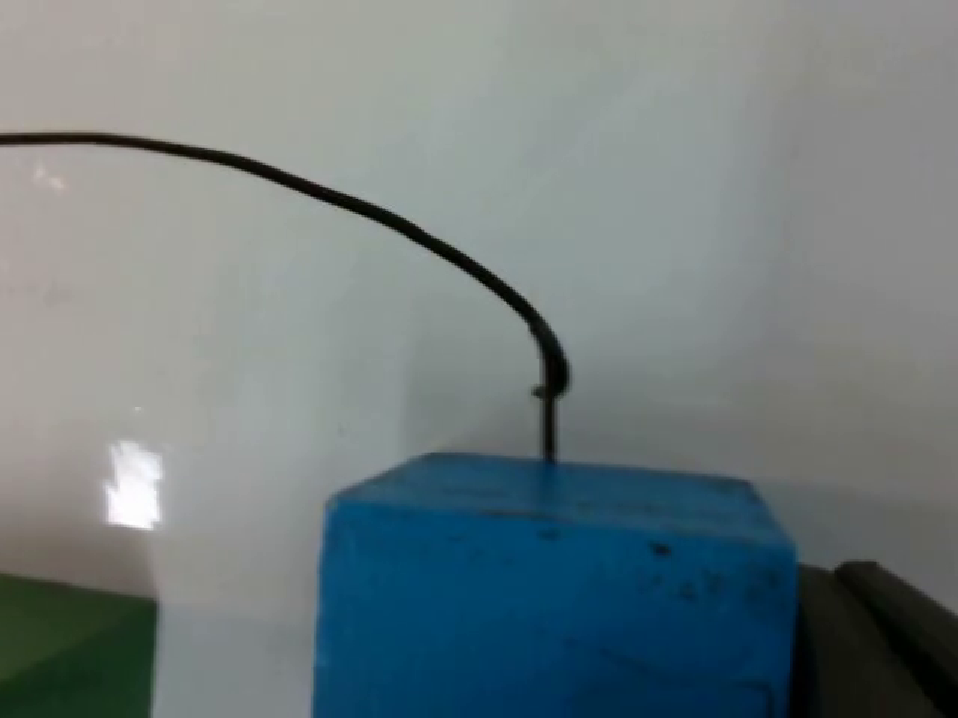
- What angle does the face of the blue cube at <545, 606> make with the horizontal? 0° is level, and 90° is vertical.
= 1 deg
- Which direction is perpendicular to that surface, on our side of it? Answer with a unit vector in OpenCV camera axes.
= [-0.16, 0.00, -0.99]
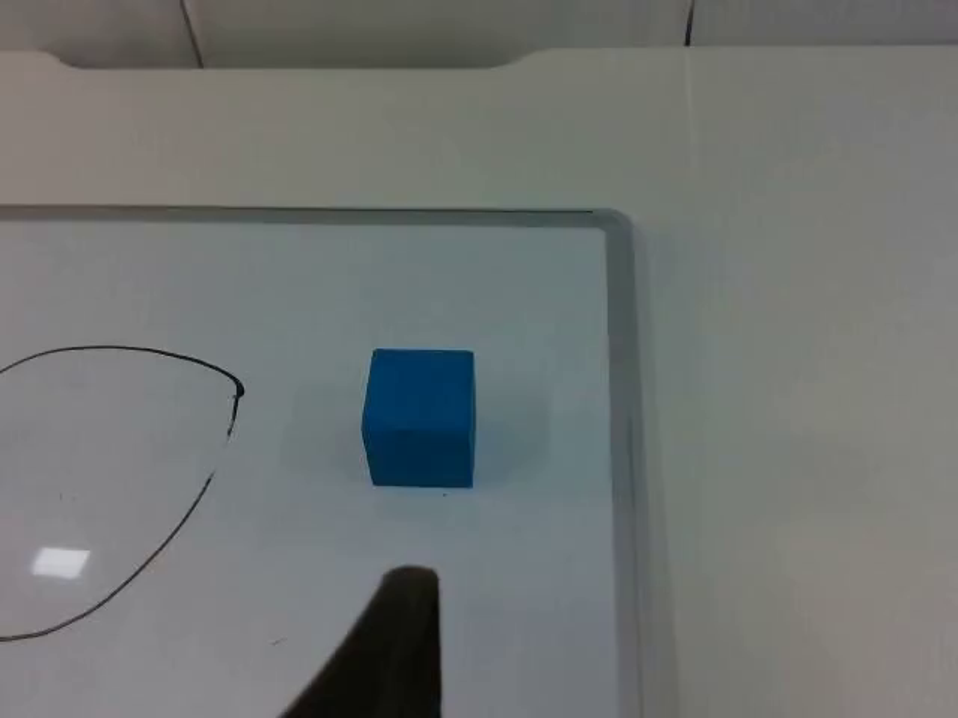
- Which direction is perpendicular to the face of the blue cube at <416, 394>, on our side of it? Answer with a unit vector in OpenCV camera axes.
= [-0.02, -0.66, -0.75]
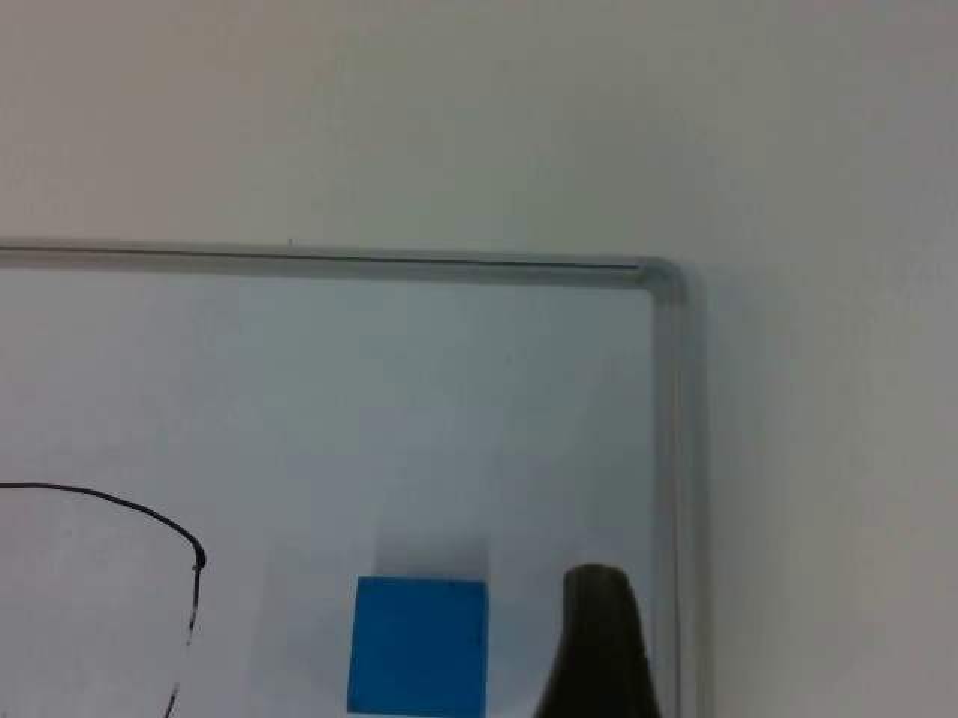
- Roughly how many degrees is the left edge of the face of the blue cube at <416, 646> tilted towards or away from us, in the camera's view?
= away by 6 deg
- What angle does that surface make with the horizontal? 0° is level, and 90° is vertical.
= 1 deg
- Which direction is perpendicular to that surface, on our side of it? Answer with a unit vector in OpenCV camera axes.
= [-0.04, -0.40, -0.92]
